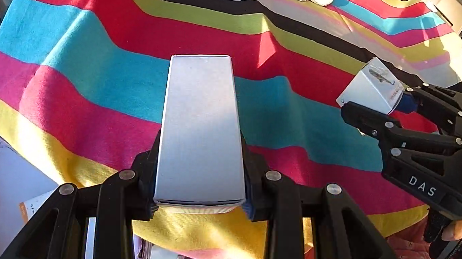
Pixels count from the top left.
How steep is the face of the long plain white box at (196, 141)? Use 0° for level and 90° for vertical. 8°
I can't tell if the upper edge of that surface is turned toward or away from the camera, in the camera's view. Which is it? away from the camera
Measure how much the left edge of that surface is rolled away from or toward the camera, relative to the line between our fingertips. 1° away from the camera
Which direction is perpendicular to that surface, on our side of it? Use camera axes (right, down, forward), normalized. (0.12, -0.47, -0.88)
